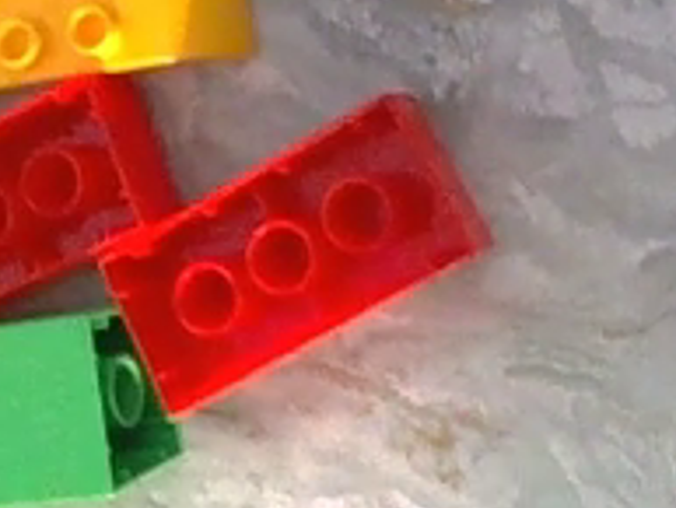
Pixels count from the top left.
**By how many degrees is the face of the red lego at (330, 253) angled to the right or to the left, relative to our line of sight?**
20° to the left

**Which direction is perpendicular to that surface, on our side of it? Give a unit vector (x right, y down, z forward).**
[-0.34, 0.01, -0.94]

